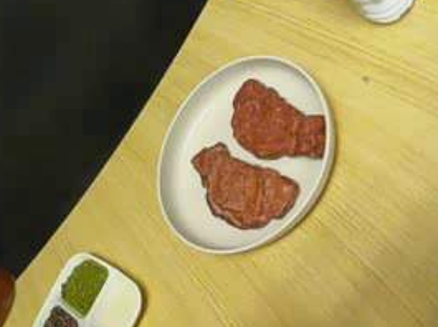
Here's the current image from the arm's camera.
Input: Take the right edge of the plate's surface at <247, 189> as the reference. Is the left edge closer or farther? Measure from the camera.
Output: farther
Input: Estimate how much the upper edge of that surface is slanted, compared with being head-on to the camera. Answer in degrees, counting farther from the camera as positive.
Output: 18
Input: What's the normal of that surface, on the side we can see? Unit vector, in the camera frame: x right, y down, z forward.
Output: (-0.58, -0.30, -0.76)
